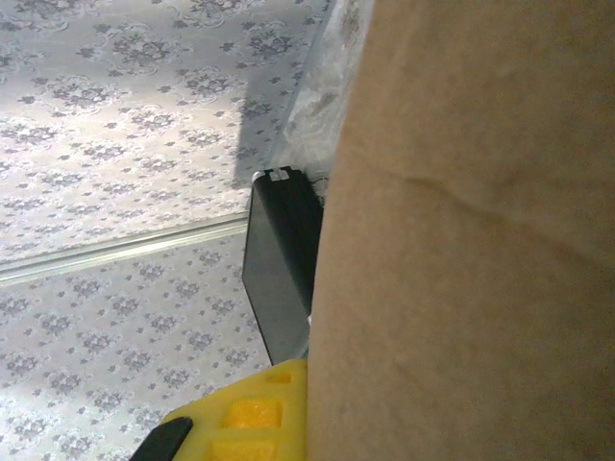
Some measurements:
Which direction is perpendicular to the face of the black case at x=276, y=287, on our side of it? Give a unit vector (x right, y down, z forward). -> x=-0.90, y=0.23, z=-0.36
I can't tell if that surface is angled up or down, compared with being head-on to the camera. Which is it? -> down
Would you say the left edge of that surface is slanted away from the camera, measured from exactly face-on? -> yes
